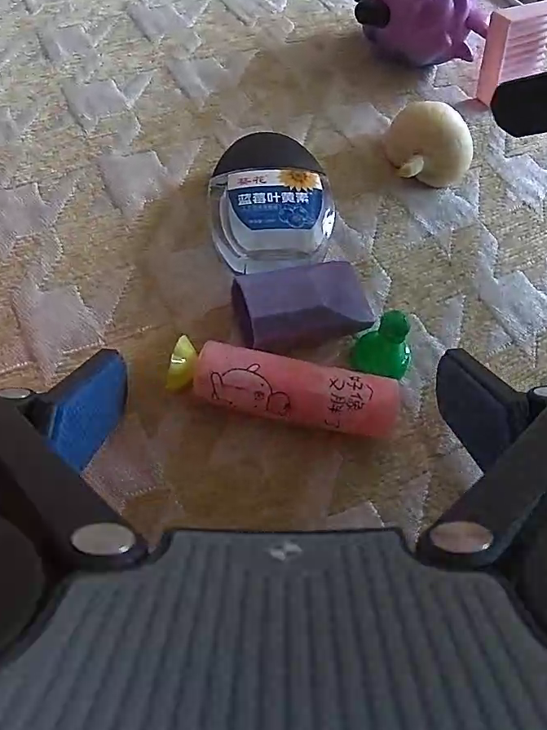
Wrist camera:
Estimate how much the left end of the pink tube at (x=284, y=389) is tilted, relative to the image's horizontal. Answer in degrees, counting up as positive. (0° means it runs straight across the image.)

13

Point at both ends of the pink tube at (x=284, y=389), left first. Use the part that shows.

(x=169, y=360) and (x=399, y=414)

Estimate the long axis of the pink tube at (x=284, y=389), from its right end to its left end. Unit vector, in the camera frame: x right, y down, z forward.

[-0.97, -0.23, 0.01]

